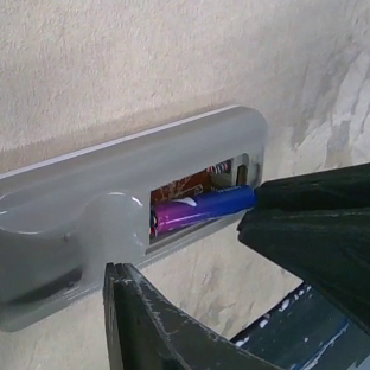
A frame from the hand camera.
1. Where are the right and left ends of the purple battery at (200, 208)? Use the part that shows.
(254, 195) and (147, 221)
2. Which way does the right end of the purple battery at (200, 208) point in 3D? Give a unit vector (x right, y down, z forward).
[0.80, -0.17, 0.57]
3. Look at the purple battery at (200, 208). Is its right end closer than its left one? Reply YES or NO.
NO
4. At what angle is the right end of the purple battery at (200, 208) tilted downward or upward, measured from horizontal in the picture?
13° up
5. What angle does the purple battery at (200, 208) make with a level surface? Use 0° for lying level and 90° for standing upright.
12°
